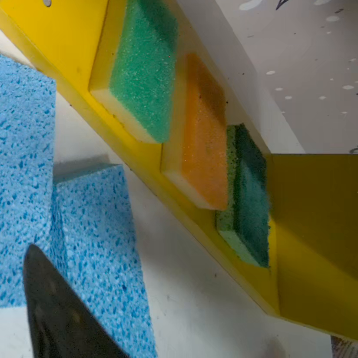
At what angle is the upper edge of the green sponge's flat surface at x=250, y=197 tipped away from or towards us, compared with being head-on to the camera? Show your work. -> Normal (right, down, forward): x=0.92, y=-0.03, z=-0.39
Result: 5 degrees away
